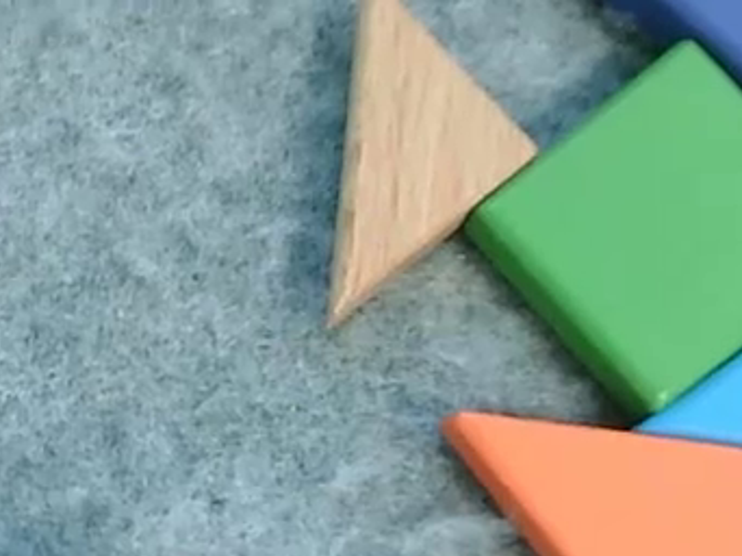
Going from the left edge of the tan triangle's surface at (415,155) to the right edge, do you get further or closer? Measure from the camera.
Further.

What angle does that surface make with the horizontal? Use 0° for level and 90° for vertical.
2°.

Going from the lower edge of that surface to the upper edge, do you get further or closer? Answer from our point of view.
Further.

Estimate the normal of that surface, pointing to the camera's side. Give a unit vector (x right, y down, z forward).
x=0.14, y=-0.35, z=-0.93

